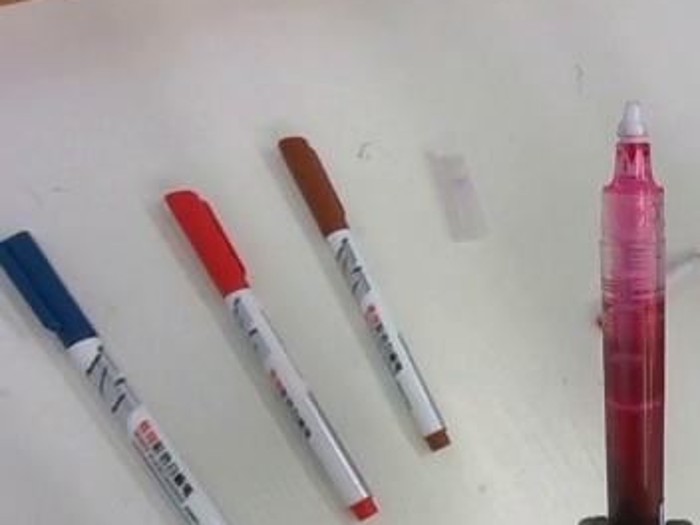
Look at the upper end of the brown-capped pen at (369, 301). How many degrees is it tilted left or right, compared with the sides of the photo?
Left by 25 degrees.
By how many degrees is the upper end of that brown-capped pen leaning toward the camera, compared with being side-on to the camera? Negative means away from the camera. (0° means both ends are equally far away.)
-11
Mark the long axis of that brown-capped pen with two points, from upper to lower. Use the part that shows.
(291, 136) and (440, 449)
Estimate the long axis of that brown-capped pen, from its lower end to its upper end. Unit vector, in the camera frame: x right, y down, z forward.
(-0.38, -0.89, 0.24)
